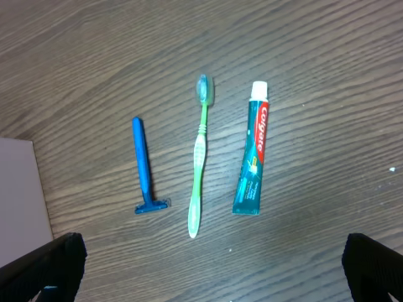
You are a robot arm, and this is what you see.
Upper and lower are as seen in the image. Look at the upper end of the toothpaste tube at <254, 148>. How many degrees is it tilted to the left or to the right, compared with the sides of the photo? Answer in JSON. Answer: {"direction": "right", "degrees": 7}
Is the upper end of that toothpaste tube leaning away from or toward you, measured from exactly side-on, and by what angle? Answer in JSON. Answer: {"direction": "away", "degrees": 2}
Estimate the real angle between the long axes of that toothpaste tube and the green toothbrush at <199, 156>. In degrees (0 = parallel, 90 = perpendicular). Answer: 2°
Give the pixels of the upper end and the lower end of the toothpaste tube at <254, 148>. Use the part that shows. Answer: <262, 81> and <246, 215>
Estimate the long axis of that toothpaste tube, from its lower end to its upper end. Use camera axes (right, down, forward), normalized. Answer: [0.12, -0.99, 0.00]
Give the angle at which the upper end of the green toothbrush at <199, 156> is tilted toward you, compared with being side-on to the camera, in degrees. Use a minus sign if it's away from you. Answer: 0
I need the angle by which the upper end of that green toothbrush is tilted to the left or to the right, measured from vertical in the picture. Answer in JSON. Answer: {"direction": "right", "degrees": 6}
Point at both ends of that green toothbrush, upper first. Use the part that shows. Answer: <207, 75> and <191, 237>
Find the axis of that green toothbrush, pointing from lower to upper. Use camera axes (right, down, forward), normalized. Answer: [0.10, -0.99, 0.03]
